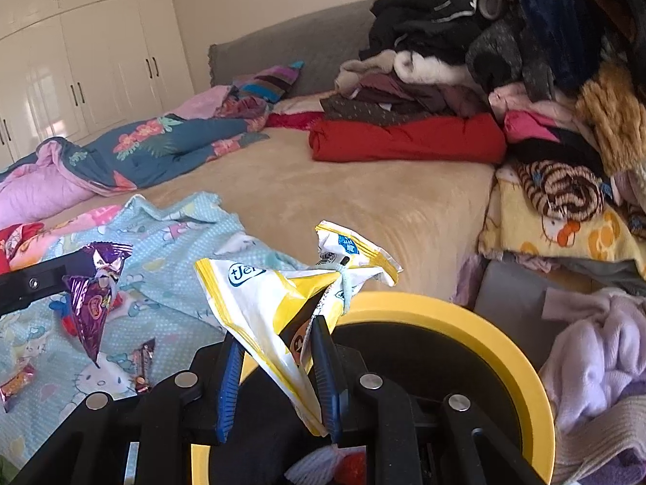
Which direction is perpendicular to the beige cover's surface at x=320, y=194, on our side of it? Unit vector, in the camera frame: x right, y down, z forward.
x=-0.13, y=-0.84, z=-0.53
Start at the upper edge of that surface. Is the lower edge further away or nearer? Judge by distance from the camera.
Nearer
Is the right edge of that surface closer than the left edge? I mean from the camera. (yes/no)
Yes
